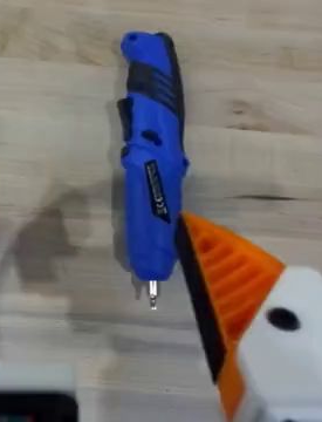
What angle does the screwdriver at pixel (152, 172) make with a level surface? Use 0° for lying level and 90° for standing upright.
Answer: 3°
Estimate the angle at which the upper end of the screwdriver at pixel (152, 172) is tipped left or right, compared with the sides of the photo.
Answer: 0°
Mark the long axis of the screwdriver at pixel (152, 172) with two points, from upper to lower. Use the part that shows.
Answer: (152, 30) and (152, 308)
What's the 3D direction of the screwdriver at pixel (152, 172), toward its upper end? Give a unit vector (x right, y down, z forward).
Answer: (0.00, -1.00, 0.07)
